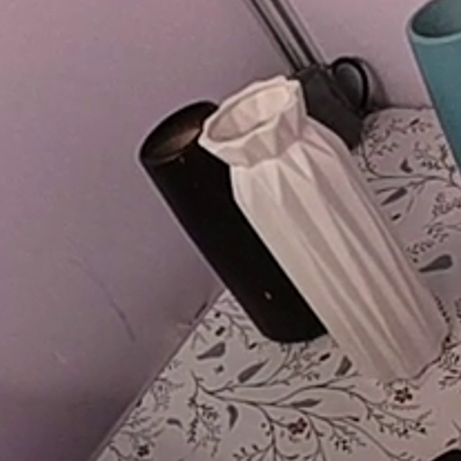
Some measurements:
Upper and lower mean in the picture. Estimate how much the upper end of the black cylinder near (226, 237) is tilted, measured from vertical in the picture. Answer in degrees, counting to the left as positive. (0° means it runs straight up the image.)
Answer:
35
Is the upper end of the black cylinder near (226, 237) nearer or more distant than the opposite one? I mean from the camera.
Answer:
nearer
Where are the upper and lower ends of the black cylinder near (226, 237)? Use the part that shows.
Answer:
(150, 128) and (302, 346)
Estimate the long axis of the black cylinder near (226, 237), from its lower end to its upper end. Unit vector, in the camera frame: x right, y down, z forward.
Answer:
x=-0.50, y=-0.73, z=-0.48
